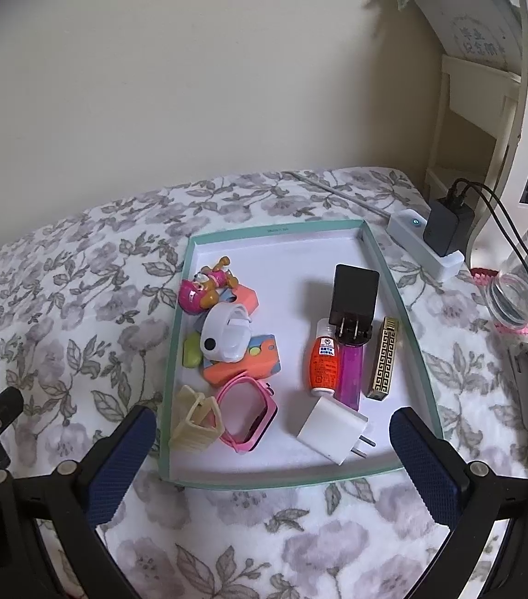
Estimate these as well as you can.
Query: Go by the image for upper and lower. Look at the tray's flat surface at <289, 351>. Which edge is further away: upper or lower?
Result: Upper.
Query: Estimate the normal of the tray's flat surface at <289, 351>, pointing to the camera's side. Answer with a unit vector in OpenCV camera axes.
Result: x=-0.12, y=-0.62, z=-0.77
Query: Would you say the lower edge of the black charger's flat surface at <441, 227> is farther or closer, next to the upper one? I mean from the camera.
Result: Farther.
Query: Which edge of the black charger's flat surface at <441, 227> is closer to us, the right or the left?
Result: Right.
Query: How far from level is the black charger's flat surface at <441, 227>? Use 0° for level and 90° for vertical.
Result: 88 deg.
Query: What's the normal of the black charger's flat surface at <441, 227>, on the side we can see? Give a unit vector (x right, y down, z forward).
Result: x=-0.90, y=0.41, z=-0.16
